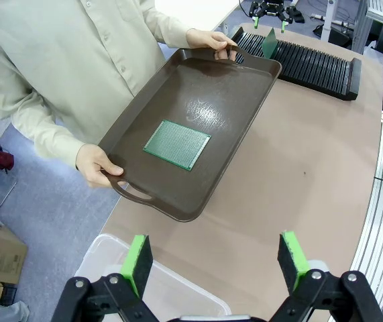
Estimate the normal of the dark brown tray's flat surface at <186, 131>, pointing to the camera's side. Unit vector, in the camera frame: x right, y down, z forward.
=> (-0.29, -0.43, -0.86)
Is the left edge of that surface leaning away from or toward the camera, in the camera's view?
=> Away from the camera.
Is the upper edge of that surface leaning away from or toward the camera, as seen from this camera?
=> Away from the camera.
